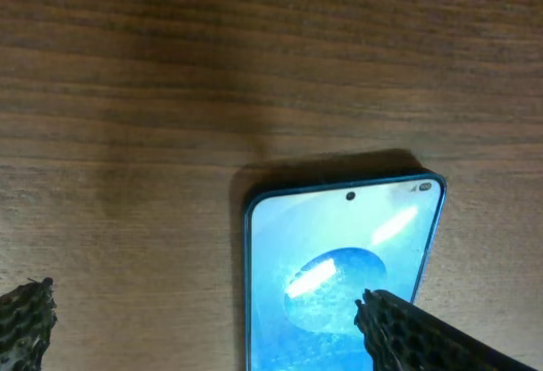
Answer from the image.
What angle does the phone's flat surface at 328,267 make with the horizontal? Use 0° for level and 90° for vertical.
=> 2 degrees
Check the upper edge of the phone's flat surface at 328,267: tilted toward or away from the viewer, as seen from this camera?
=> toward
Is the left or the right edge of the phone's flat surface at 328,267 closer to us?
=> left
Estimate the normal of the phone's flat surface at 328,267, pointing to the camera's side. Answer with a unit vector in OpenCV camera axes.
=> [0.28, 0.41, -0.87]
